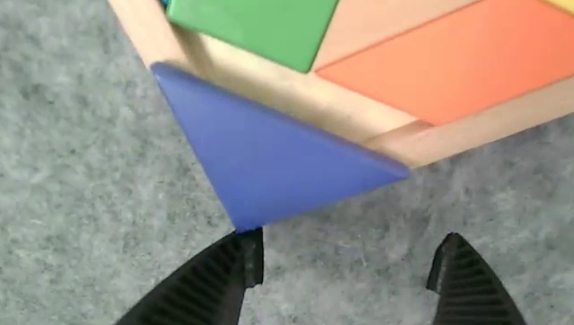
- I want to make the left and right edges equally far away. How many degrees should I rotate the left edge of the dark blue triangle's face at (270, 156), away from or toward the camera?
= turn it 4 deg toward the camera
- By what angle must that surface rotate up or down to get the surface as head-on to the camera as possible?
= turn it 31 deg up
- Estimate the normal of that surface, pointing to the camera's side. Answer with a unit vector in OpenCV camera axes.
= x=-0.02, y=0.52, z=-0.85
